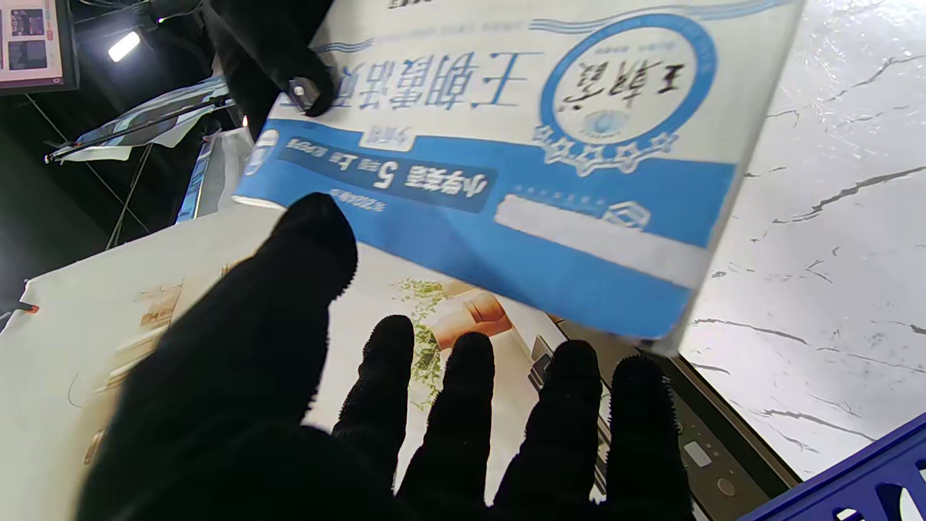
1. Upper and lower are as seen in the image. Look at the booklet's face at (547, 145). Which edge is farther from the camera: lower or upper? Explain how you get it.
Normal (right, down, forward): x=-0.48, y=-0.27, z=-0.84
Result: Upper.
